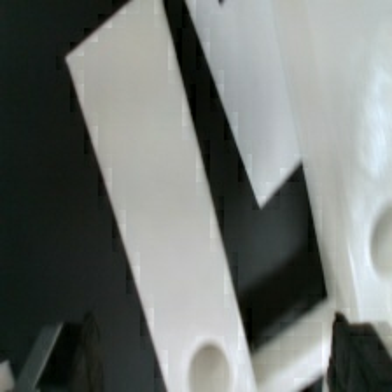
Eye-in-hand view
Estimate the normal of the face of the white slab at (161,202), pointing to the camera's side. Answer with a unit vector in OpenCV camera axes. (0.02, 0.26, -0.97)
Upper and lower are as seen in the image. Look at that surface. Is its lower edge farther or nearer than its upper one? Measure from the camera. farther
